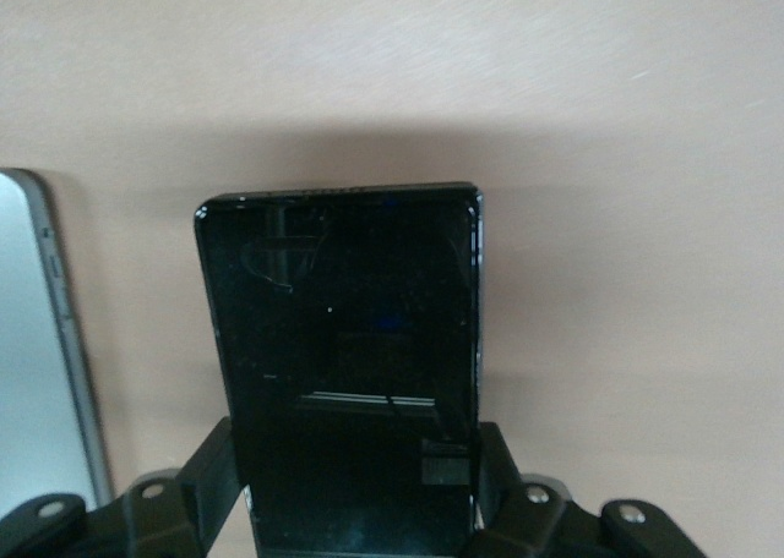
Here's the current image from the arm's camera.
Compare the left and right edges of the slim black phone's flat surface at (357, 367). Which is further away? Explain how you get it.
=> Normal (right, down, forward): [-0.08, 0.30, -0.95]
Result: left
